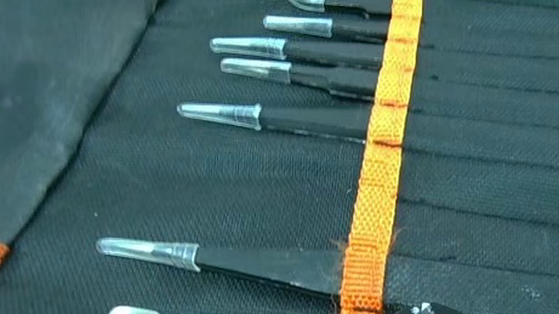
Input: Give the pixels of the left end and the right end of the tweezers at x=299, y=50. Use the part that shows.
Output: x=210, y=44 and x=383, y=57
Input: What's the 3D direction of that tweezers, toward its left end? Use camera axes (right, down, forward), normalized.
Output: [-0.95, -0.07, 0.30]
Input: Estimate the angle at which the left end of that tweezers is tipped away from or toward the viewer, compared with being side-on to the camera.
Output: Away from the viewer by 16 degrees.
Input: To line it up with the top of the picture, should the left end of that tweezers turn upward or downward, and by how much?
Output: Turn it downward by 4 degrees.
